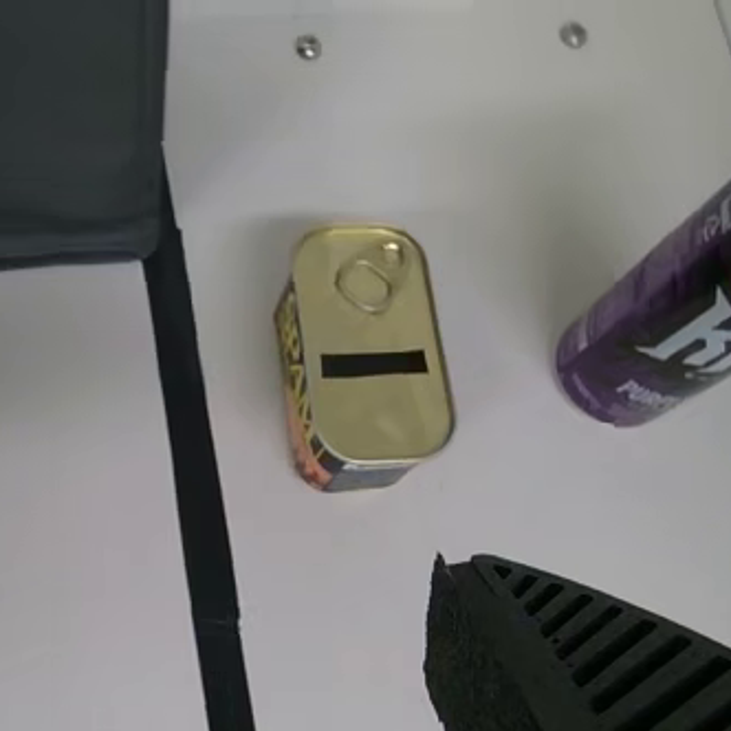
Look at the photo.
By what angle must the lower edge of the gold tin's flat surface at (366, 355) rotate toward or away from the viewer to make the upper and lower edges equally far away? turn it away from the viewer by 24 degrees
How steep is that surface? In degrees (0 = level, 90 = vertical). 2 degrees
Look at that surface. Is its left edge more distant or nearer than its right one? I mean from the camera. nearer
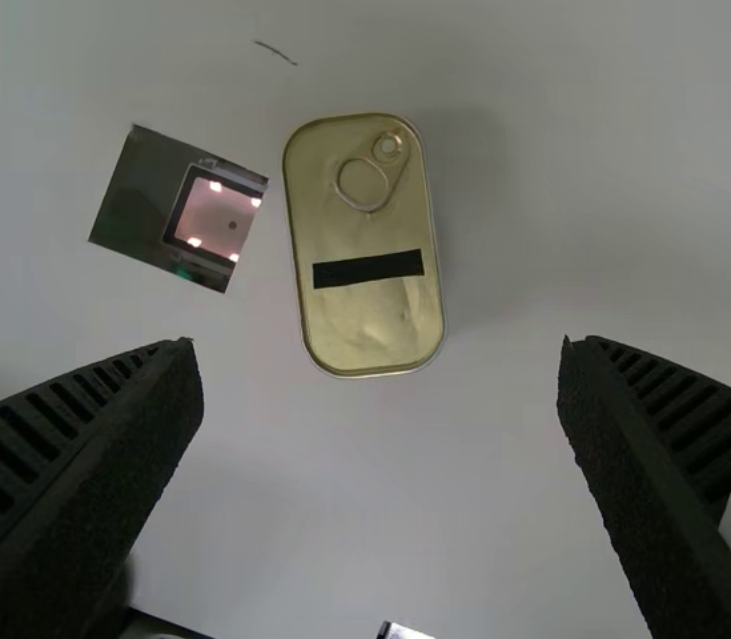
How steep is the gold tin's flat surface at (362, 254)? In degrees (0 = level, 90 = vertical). 1 degree
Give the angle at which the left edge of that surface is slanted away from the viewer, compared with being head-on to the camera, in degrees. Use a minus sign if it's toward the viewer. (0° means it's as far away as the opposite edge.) 6
